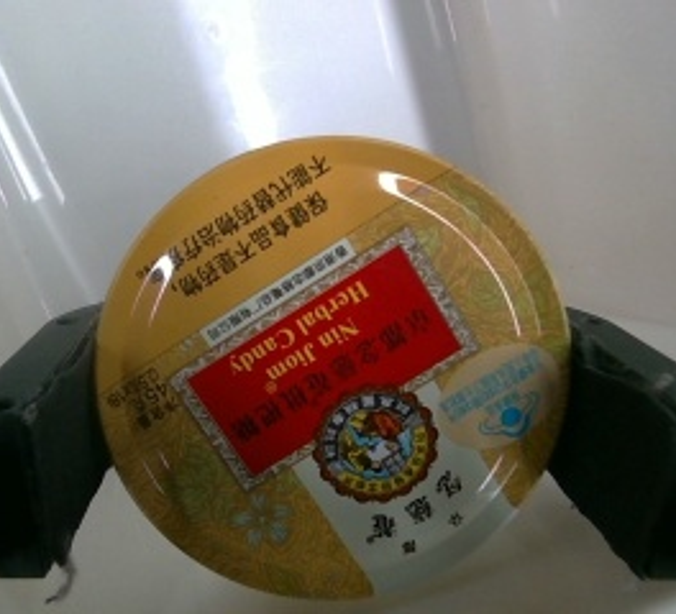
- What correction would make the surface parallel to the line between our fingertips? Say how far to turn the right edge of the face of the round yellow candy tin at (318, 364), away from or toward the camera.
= Turn it 2 deg toward the camera
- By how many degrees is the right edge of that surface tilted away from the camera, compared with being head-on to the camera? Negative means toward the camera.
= 6
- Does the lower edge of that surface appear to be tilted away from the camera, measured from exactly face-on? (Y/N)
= Y
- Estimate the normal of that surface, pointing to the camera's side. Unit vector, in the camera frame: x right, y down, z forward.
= x=0.14, y=0.19, z=-0.97
